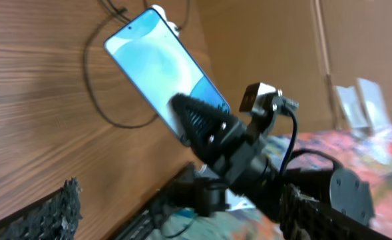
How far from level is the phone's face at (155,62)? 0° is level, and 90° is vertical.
49°

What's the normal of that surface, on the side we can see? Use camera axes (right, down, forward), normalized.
[0.24, 0.05, -0.97]

